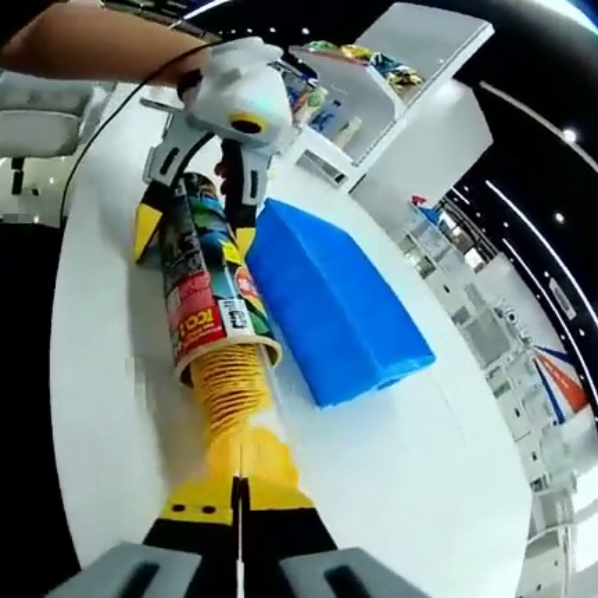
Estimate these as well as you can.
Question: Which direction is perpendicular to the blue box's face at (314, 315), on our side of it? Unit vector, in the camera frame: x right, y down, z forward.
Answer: x=-0.70, y=-0.03, z=-0.71

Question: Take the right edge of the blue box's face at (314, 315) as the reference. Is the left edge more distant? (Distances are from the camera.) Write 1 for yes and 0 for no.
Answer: 1

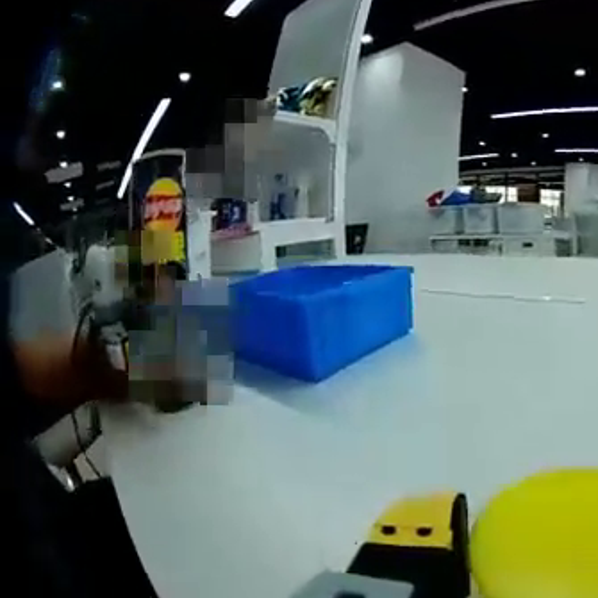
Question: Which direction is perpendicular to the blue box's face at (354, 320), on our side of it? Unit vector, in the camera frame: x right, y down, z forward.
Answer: x=0.60, y=0.14, z=-0.79

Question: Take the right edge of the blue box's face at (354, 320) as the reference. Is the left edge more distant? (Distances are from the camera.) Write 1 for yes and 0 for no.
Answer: 0

